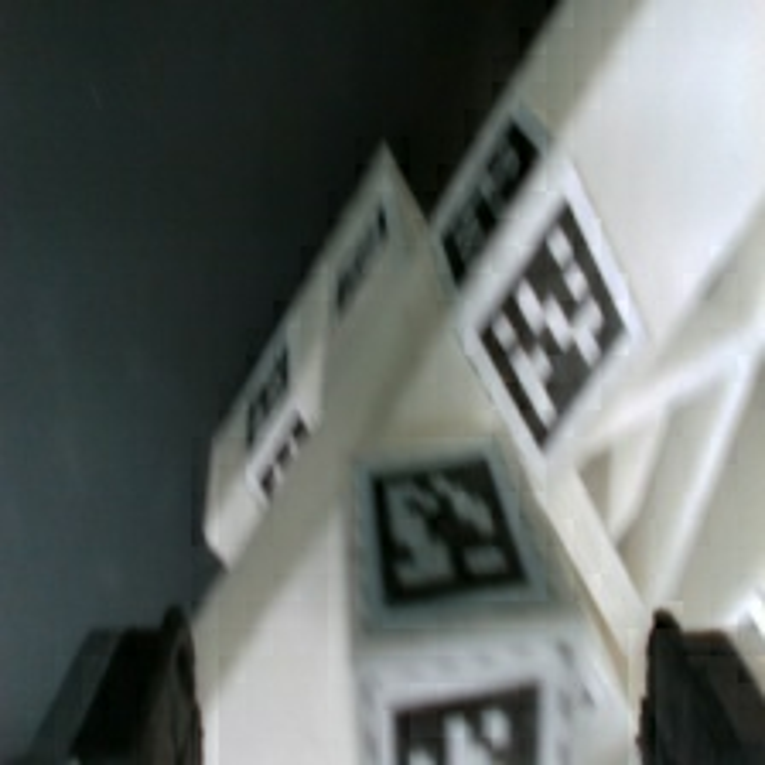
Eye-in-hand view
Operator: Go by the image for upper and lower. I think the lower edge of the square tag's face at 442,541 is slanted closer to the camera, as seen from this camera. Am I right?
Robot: yes
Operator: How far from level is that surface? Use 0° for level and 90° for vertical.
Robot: 90 degrees
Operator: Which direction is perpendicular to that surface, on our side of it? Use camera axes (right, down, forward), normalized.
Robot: [-0.04, -0.90, -0.44]
